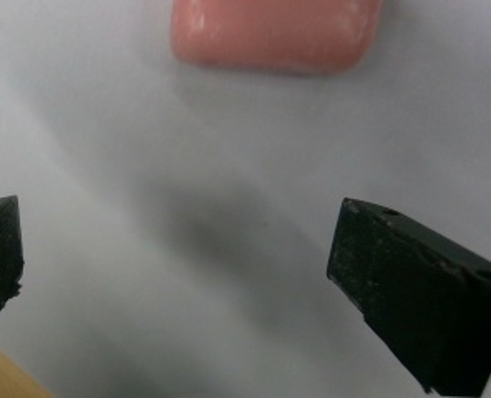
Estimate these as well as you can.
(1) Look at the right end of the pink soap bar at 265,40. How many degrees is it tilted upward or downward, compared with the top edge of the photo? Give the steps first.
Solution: Ends: right 371,46; left 173,36
Result: 3 degrees downward
